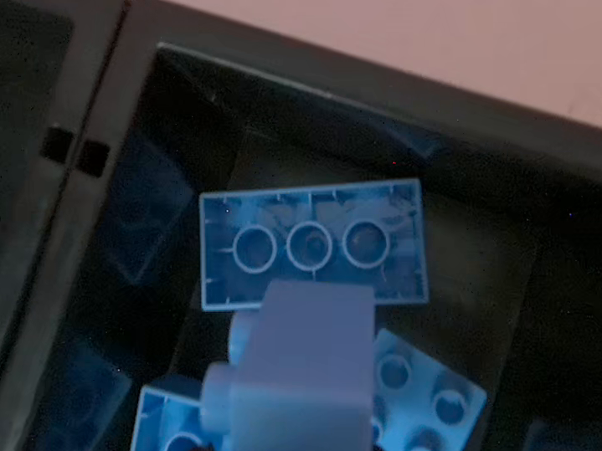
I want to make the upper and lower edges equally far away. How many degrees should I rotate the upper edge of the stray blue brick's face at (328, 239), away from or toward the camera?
Turn it 6° away from the camera.
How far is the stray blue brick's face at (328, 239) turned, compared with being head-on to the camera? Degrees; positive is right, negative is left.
-6
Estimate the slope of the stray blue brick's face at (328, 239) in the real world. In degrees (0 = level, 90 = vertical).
7°.
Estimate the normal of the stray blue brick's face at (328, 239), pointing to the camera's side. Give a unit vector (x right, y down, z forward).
(-0.15, 0.08, -0.99)
